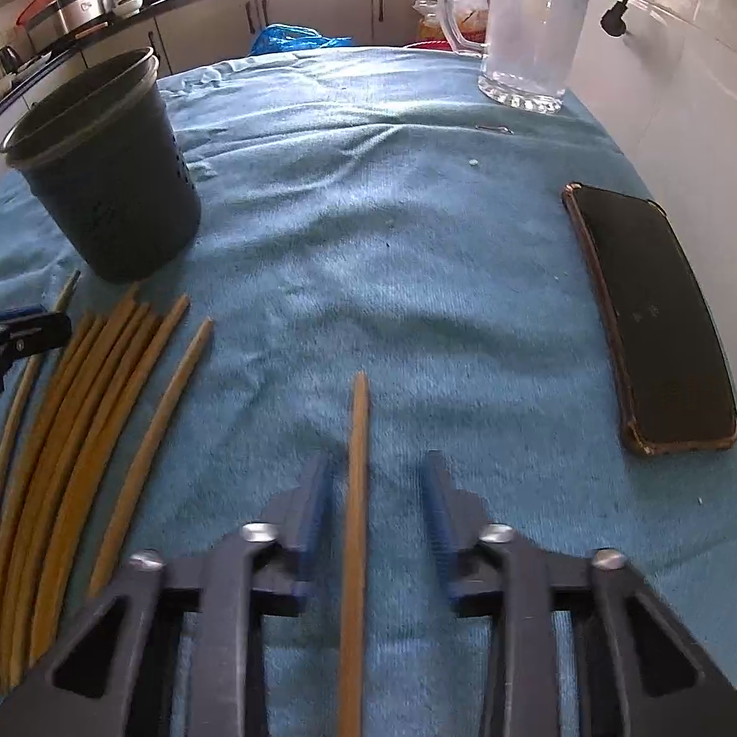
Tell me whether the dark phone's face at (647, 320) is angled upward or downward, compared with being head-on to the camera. Up
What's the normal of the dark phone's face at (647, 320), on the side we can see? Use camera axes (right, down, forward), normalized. [-0.07, -0.41, -0.91]
